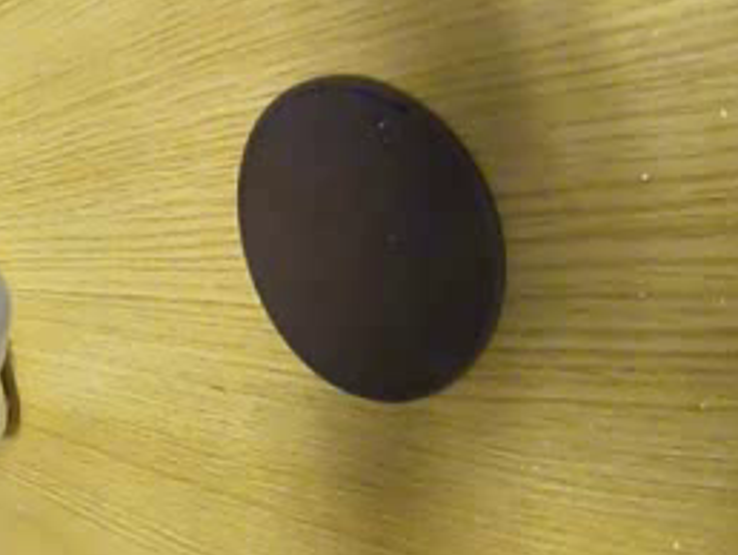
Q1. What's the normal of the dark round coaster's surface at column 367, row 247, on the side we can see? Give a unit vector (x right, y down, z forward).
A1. x=-0.60, y=0.24, z=-0.76

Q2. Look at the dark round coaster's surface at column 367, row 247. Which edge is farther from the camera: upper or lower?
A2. The lower edge

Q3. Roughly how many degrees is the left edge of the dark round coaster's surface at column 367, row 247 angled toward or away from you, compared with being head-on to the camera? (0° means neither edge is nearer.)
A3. Away from me by 38 degrees

